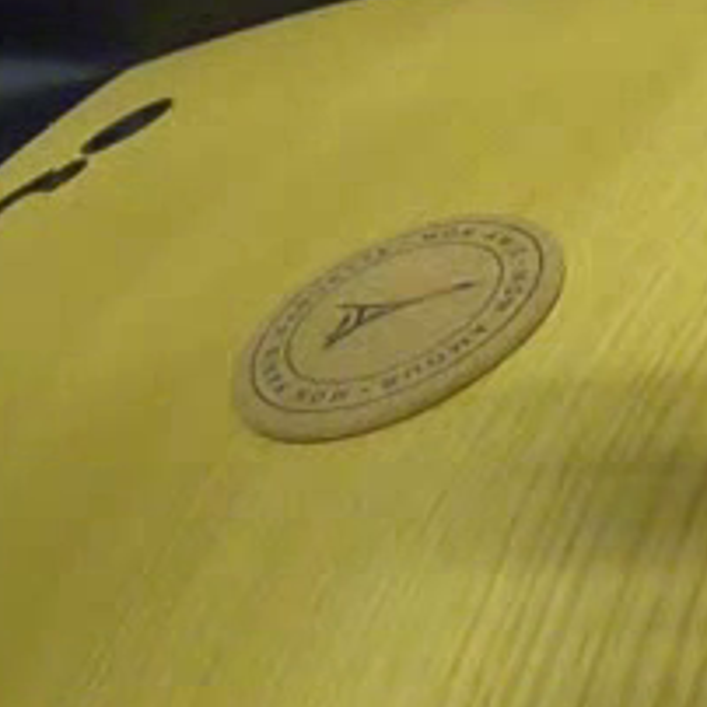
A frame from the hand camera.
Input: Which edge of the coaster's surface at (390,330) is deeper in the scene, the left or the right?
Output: The left edge
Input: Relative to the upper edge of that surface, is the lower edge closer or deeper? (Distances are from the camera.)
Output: Closer
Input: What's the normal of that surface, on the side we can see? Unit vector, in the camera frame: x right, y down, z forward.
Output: [-0.43, -0.73, -0.53]
